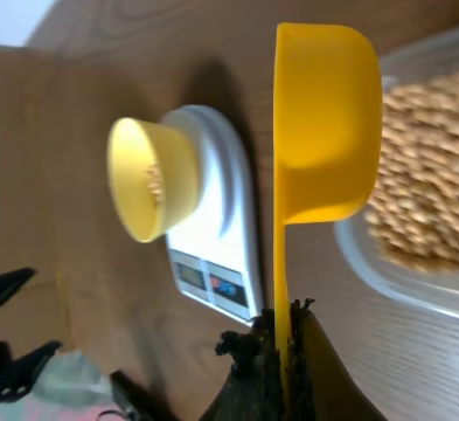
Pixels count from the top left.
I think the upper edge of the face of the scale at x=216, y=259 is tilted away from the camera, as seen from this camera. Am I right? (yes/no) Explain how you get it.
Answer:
Normal (right, down, forward): x=-0.78, y=0.29, z=-0.55
Result: No
